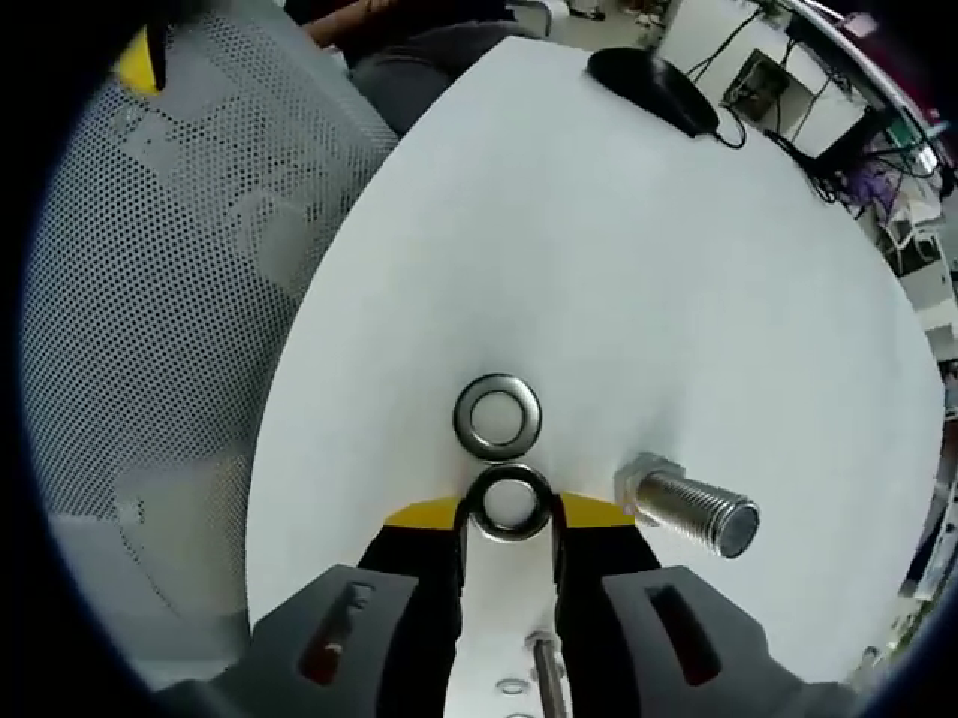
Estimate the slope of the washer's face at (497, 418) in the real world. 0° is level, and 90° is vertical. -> 0°
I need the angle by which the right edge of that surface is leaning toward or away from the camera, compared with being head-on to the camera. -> 1° toward the camera
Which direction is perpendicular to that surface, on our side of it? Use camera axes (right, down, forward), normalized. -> (-0.08, -0.15, -0.99)
